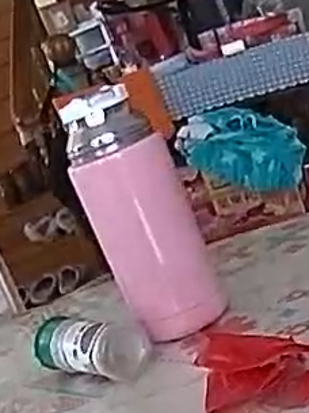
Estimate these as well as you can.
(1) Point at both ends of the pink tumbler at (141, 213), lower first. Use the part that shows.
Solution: (189, 334) and (93, 94)
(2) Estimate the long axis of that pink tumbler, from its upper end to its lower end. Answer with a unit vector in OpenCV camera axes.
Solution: x=0.36, y=0.92, z=0.14
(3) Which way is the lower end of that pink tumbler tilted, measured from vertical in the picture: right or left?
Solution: right
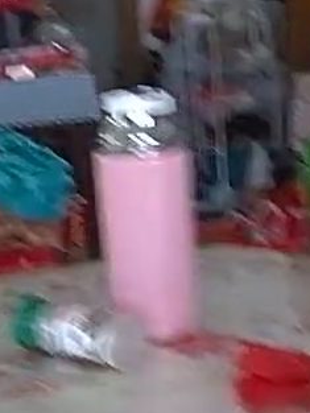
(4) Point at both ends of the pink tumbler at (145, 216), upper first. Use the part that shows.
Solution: (137, 89) and (154, 342)
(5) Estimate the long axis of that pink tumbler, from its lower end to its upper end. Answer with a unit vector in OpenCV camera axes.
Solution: x=-0.07, y=-0.99, z=-0.16
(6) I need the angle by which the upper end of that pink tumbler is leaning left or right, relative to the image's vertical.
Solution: 4 degrees left
